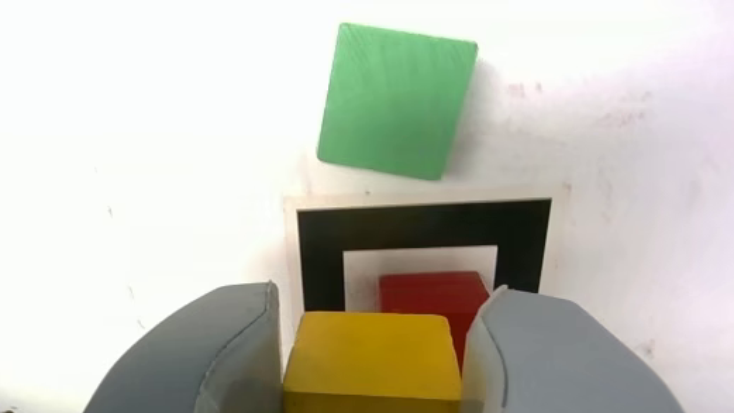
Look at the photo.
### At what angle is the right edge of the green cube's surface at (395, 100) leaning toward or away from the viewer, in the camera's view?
away by 4 degrees

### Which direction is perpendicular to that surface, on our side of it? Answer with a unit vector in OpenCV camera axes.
(0.02, 0.26, -0.97)

